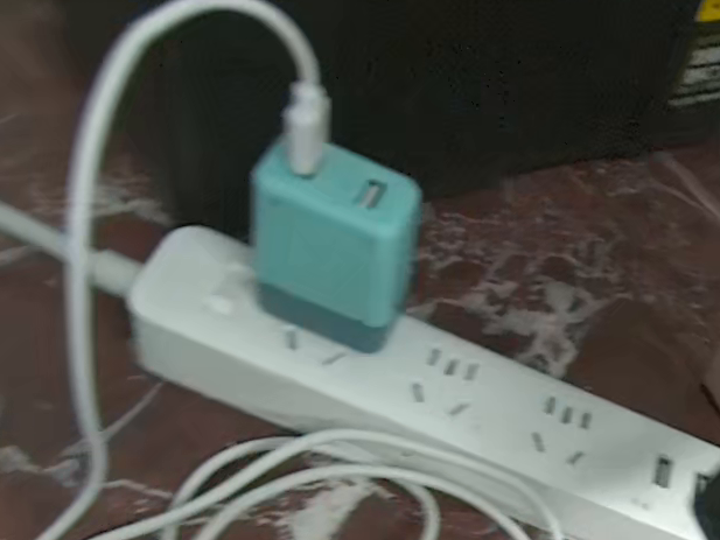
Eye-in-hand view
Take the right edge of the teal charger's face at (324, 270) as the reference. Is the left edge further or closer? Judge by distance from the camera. further
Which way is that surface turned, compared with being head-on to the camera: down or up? down
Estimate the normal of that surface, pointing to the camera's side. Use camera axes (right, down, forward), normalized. x=-0.36, y=0.58, z=-0.73
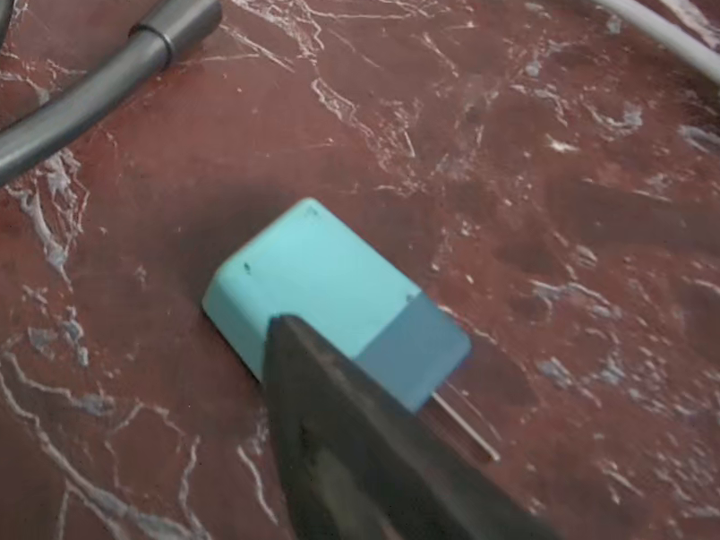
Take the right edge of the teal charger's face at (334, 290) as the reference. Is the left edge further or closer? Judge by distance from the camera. closer
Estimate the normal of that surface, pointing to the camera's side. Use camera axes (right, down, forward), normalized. x=0.37, y=-0.45, z=-0.81
